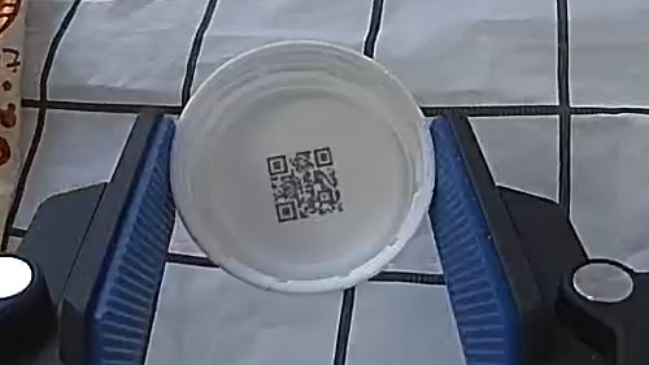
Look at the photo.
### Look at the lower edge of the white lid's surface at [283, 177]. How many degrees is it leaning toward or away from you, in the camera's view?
away by 2°

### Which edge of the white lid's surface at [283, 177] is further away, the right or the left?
left

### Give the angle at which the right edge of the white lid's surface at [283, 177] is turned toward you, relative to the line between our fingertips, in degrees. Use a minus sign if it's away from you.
13

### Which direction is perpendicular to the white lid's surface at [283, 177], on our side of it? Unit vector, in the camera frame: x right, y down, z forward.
x=-0.19, y=0.05, z=-0.98

